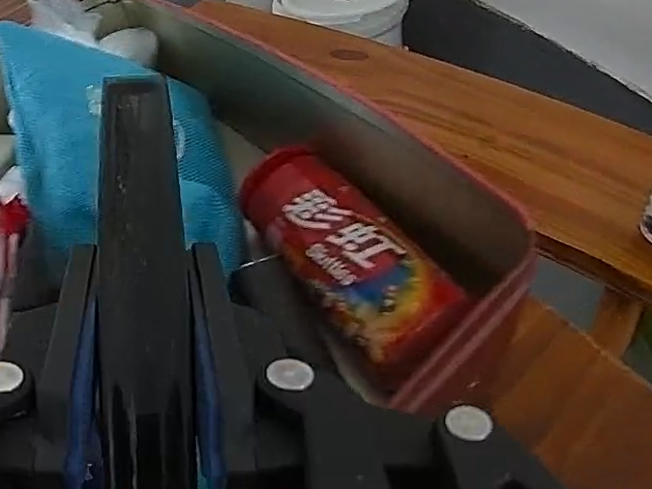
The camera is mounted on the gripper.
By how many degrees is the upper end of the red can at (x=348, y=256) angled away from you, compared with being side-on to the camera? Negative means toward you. 34
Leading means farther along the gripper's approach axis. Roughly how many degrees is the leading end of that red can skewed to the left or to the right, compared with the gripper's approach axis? 19° left
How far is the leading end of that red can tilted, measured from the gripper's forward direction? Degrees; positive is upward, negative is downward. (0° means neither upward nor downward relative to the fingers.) 14
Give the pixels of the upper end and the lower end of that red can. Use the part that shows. (x=261, y=161) and (x=433, y=353)
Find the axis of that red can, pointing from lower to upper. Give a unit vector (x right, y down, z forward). (-0.55, -0.61, 0.57)
